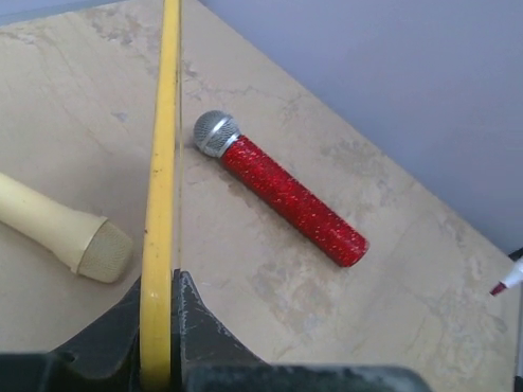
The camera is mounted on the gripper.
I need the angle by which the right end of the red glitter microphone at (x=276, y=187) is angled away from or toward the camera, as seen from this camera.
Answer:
2° away
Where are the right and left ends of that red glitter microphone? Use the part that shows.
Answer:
(x=358, y=259) and (x=198, y=119)
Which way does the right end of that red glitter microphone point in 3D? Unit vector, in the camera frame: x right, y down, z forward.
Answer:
[0.75, 0.66, 0.02]
